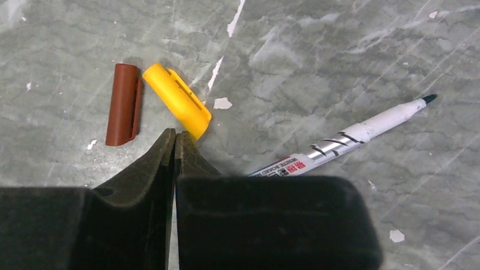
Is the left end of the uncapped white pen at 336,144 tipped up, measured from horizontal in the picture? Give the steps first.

Ends: left 253,183; right 437,97
Result: no

